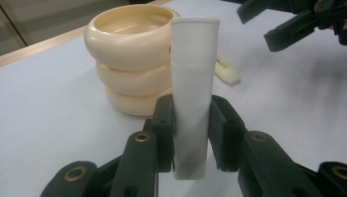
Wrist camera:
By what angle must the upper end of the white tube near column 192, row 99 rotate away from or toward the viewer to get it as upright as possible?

turn it 29° toward the viewer

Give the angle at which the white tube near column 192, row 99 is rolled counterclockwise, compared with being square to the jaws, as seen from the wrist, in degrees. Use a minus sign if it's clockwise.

-1

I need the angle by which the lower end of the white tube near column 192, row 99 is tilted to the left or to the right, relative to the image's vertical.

3° left

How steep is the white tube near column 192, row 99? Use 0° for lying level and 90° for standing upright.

61°

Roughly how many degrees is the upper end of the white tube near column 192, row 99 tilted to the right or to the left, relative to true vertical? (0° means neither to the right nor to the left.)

1° left

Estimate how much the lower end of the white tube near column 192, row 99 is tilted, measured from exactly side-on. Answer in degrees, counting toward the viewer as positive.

-19

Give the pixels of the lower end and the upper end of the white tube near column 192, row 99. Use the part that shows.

column 188, row 180 and column 196, row 17

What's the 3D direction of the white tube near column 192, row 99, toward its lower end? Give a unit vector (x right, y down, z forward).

x=-0.01, y=0.96, z=0.28

